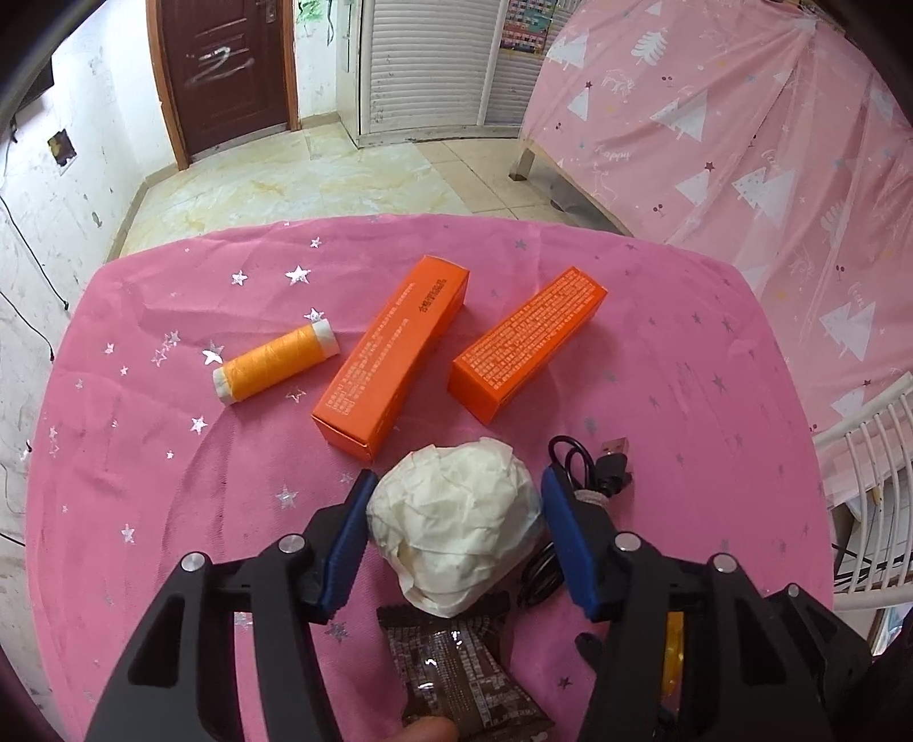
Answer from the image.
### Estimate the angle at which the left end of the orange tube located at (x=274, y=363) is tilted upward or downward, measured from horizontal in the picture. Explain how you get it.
Ends: left (x=216, y=392); right (x=333, y=335)
Result: 26° down

